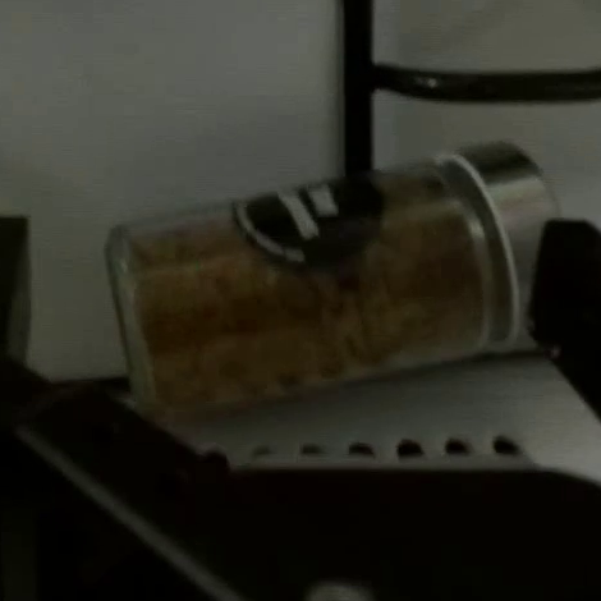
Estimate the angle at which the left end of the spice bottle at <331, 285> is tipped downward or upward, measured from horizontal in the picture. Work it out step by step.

Ends: left <118, 336>; right <565, 230>
Result: 13 degrees down

